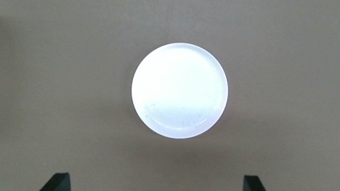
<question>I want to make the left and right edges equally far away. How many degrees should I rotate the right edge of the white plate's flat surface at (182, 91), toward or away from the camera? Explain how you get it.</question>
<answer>Normal (right, down, forward): (-0.04, 0.16, -0.99)
Result: 0°</answer>
